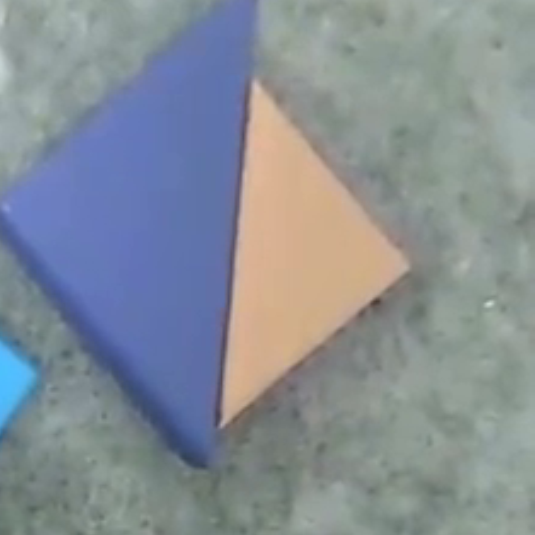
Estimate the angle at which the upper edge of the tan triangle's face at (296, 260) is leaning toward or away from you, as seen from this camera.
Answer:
8 deg away from me
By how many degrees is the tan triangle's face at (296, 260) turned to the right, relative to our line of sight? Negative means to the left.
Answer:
28
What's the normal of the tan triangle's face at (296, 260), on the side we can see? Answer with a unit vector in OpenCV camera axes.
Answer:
(0.45, -0.12, -0.88)
